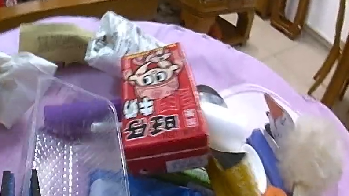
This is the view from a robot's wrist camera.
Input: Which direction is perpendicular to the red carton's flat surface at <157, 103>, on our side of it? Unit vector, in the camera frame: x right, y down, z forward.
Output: [-0.15, -0.73, -0.67]
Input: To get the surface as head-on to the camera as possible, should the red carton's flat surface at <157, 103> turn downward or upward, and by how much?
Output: Turn it 47 degrees downward.
